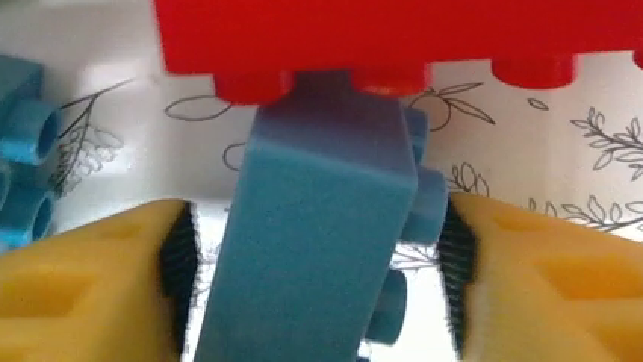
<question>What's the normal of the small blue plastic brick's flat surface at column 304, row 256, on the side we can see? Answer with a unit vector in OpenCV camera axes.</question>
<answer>x=-0.07, y=0.51, z=-0.86</answer>
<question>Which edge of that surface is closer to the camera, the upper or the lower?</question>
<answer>The upper edge</answer>
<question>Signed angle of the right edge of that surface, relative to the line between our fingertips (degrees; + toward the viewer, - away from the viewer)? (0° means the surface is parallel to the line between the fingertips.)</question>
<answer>5</answer>
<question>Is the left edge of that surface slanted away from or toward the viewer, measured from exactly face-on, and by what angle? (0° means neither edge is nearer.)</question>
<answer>7 degrees away from the viewer</answer>
